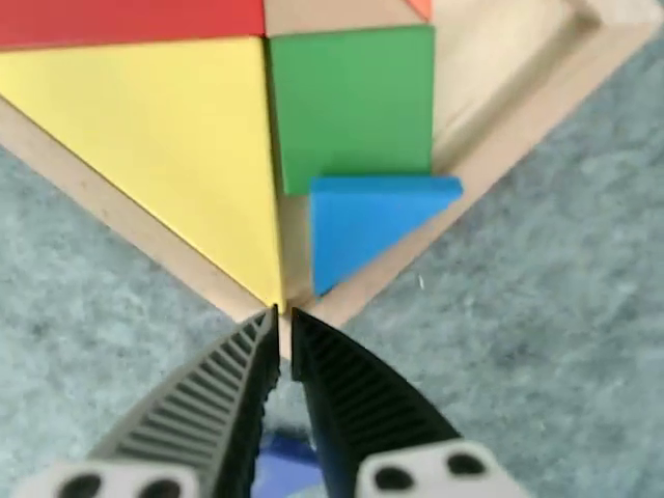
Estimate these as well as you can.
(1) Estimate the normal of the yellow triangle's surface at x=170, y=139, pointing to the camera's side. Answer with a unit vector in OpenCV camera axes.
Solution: (-0.03, 0.40, -0.92)
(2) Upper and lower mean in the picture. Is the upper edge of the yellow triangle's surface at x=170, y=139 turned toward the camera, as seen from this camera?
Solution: Yes
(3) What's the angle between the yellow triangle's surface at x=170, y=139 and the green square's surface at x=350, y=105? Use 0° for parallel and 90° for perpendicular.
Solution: 2 degrees
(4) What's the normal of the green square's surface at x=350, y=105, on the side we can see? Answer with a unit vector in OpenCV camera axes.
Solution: (-0.05, 0.43, -0.90)
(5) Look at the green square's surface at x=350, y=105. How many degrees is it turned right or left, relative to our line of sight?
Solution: 1 degree left
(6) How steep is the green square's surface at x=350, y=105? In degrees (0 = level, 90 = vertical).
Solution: 3 degrees
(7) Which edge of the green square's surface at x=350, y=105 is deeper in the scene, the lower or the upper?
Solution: Lower
